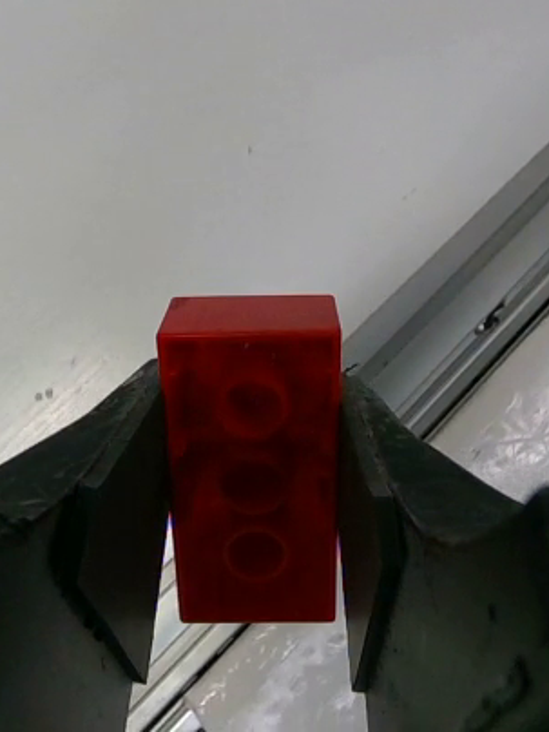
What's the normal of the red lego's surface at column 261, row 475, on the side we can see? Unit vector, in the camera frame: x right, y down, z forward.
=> (0.00, 0.37, -0.93)
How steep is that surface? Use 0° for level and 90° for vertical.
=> 28 deg.
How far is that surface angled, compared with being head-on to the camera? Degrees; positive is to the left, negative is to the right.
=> 1
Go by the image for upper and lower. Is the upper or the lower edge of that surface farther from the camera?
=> Lower.
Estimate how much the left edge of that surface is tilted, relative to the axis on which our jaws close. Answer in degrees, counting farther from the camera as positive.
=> -1
